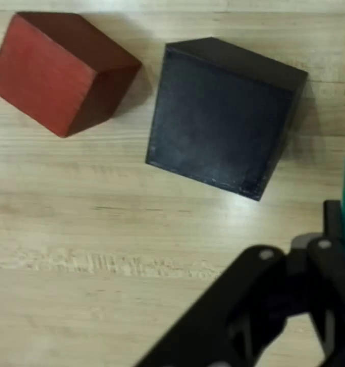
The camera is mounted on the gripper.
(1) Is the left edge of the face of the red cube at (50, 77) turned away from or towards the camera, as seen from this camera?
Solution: Away from the camera
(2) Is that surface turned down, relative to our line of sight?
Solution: Yes
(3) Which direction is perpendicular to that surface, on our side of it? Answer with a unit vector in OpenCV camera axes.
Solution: [-0.41, 0.41, -0.81]
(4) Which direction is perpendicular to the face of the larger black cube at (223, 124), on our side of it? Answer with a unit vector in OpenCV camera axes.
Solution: [-0.41, 0.39, -0.82]
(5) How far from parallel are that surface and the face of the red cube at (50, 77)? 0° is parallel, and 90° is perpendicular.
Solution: 1°
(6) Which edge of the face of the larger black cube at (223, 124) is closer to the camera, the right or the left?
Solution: The right edge
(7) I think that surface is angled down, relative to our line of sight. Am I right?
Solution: Yes
